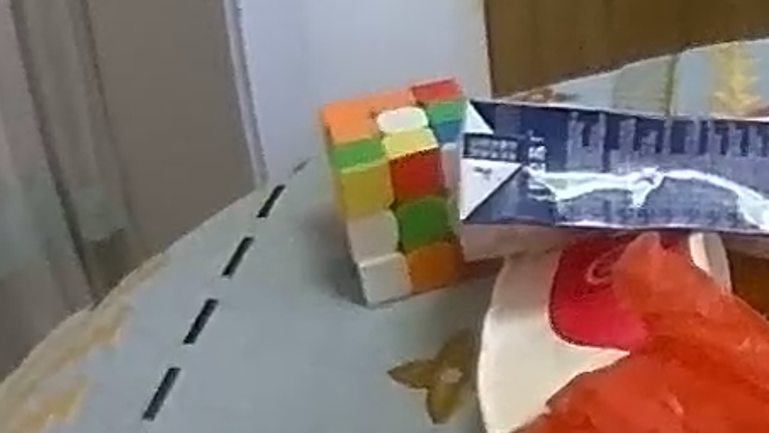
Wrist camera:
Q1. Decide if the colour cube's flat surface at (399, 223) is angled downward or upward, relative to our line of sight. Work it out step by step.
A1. Normal (right, down, forward): (0.17, 0.44, -0.88)
Result: Down.

